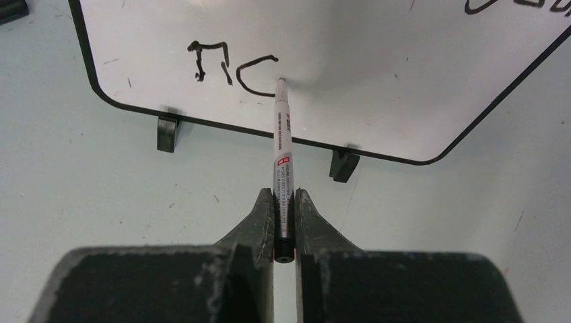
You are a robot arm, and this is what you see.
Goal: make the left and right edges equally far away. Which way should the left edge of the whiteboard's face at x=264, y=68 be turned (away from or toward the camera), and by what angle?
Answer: 0°
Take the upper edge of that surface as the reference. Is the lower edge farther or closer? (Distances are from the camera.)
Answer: Farther
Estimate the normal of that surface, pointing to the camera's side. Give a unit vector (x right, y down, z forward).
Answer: [0.05, 0.74, -0.68]
